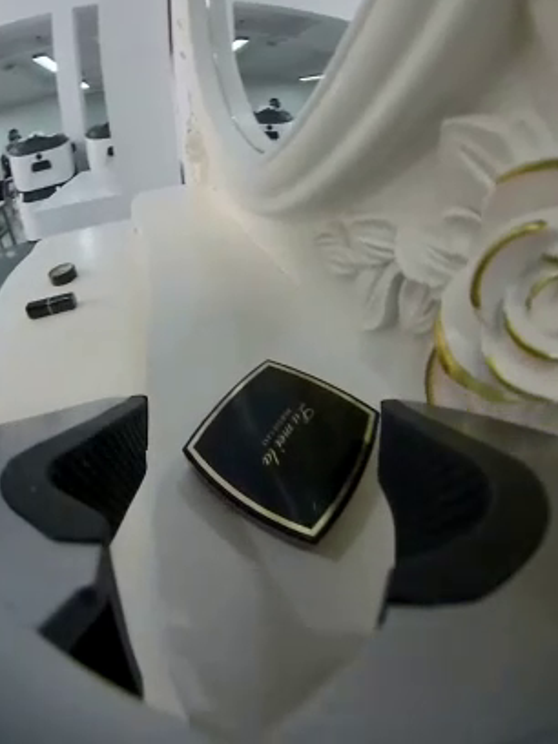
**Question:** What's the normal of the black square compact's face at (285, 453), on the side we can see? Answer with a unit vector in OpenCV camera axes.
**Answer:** x=-0.02, y=-0.61, z=-0.79

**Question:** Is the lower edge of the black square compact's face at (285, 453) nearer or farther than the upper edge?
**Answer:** nearer

